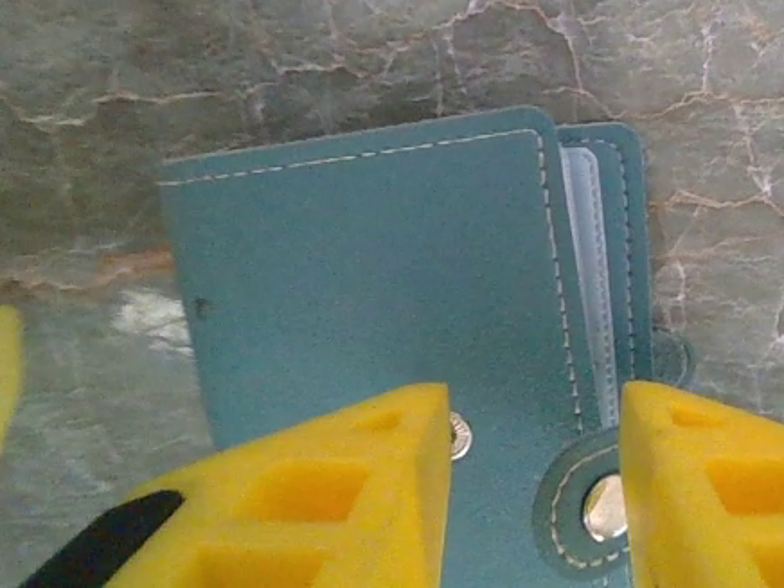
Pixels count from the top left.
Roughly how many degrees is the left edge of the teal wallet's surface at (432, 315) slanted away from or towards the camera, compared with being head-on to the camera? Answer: 10 deg away
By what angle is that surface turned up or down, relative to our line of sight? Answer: 22 deg down
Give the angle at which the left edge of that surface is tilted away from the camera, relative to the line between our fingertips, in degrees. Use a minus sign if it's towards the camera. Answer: 2
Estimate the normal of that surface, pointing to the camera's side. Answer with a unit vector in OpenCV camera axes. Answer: (-0.22, 0.34, -0.91)
